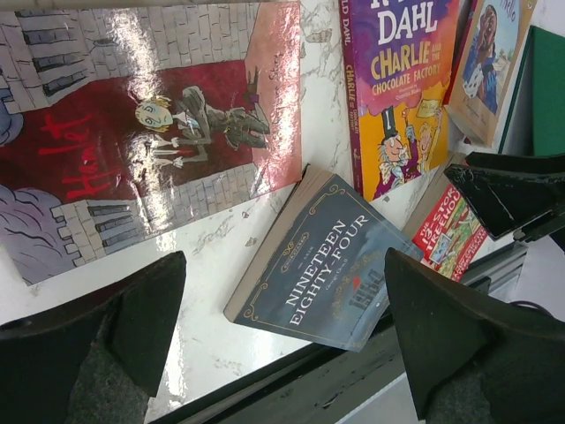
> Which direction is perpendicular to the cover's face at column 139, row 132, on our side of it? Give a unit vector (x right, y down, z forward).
[0.61, 0.39, -0.69]
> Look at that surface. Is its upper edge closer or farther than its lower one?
closer
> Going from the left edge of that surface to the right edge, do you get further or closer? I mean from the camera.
further
